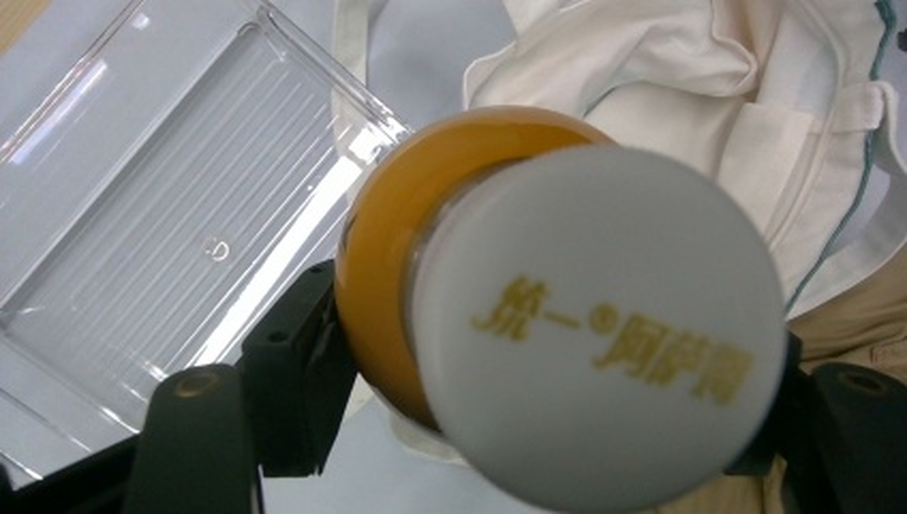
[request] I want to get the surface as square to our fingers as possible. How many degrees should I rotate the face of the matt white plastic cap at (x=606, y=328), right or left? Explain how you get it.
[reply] Normal (right, down, forward): x=0.05, y=0.02, z=-1.00
Fingers: x=0.00, y=-0.30, z=0.95
Result: turn it left by 3 degrees
